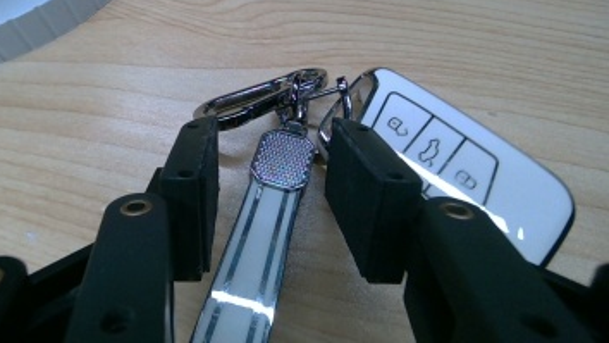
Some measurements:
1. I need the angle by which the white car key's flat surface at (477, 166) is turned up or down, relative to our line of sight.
up by 23 degrees
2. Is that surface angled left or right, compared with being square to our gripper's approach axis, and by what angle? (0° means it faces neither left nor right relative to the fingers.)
left by 8 degrees
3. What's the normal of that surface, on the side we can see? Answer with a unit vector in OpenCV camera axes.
[0.06, -0.33, -0.94]
